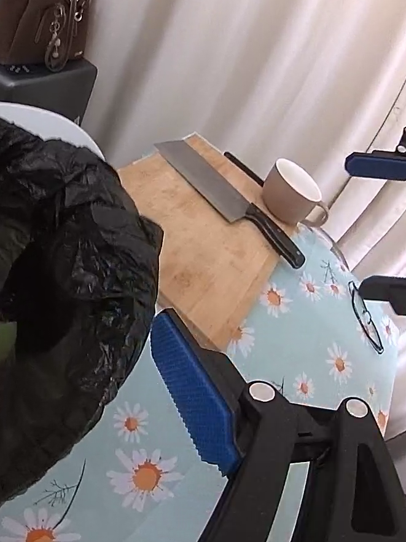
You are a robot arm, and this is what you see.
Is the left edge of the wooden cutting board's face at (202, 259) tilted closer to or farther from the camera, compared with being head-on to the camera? closer
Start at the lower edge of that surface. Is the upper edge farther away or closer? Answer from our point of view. farther away
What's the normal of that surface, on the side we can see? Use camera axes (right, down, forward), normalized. (0.52, -0.57, -0.64)
